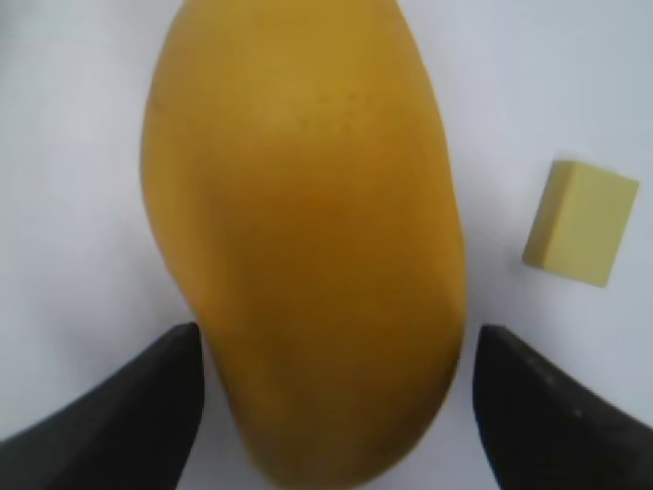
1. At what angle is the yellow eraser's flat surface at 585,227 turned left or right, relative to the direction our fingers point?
right by 7 degrees
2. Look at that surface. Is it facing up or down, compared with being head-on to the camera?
down
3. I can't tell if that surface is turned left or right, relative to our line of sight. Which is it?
right
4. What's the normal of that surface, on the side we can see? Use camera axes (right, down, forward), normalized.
x=0.11, y=0.17, z=-0.98
